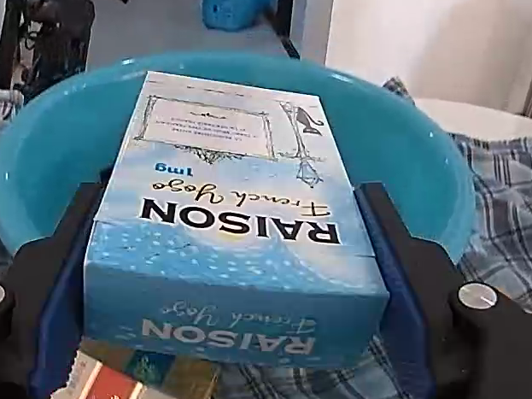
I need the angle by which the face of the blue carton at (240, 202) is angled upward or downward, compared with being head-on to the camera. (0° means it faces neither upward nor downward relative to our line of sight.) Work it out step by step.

Normal (right, down, forward): x=0.20, y=-0.79, z=-0.58
Result: Up by 53°.

